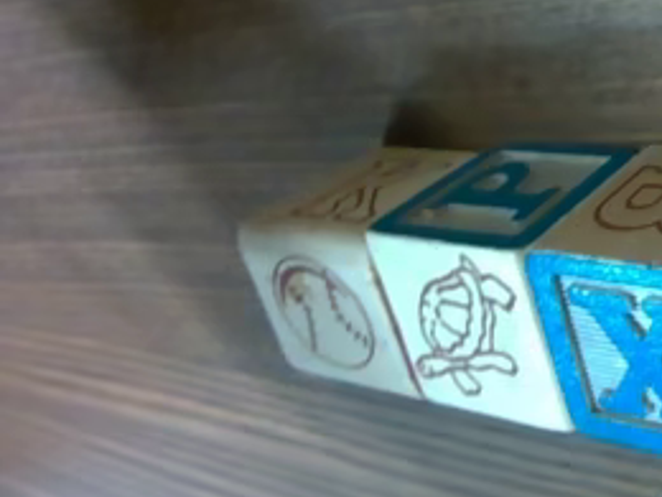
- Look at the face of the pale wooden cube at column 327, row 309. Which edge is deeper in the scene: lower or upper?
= lower
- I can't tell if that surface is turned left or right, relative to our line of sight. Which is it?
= left
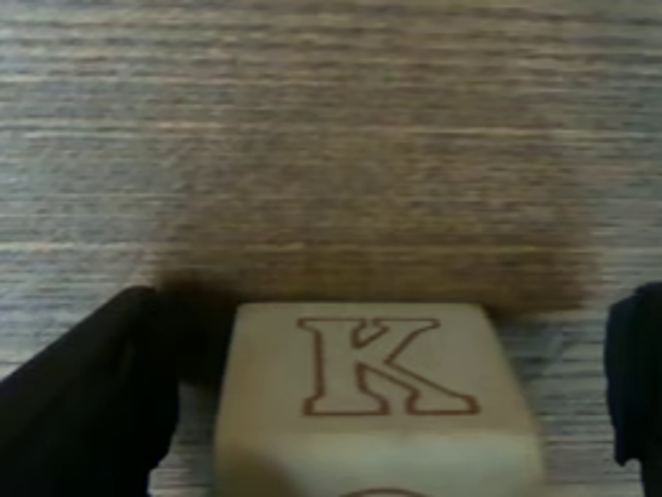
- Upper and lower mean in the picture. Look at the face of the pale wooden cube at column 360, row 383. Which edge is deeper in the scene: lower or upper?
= upper
